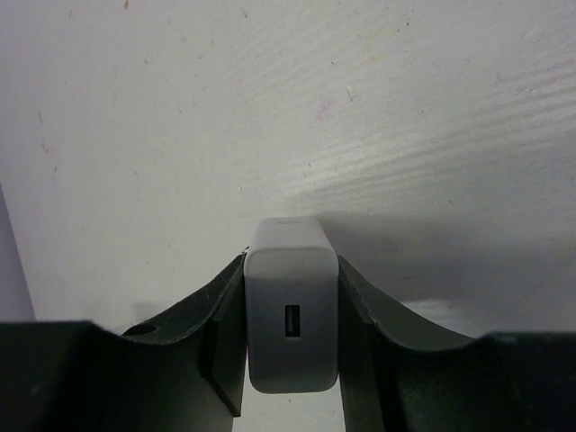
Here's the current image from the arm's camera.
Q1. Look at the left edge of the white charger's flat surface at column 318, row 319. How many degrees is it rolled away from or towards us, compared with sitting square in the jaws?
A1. Towards by 1°.

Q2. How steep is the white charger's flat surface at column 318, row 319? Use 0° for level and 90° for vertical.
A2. 42°.

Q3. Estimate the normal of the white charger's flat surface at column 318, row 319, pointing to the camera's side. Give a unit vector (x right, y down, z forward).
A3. x=0.00, y=0.06, z=-1.00

